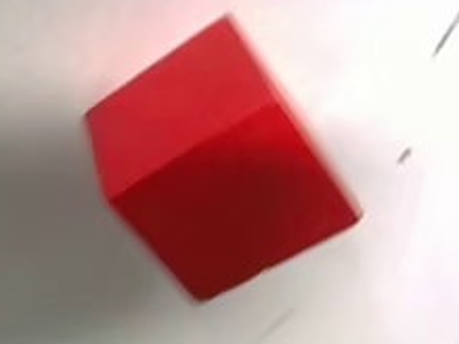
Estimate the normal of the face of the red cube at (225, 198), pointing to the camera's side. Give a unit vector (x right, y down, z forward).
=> [0.19, 0.52, -0.83]
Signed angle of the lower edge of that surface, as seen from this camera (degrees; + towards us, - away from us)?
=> -34
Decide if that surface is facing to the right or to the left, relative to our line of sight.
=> To the right.
